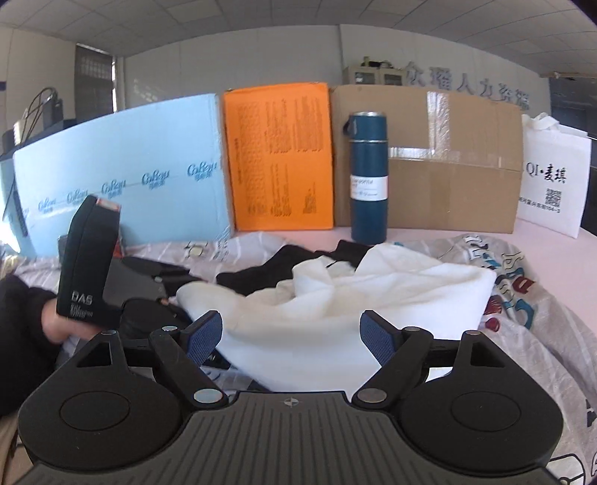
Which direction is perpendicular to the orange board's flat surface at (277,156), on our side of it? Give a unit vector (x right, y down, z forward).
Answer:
[-0.11, 0.36, -0.92]
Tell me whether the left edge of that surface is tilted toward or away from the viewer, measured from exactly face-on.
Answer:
away
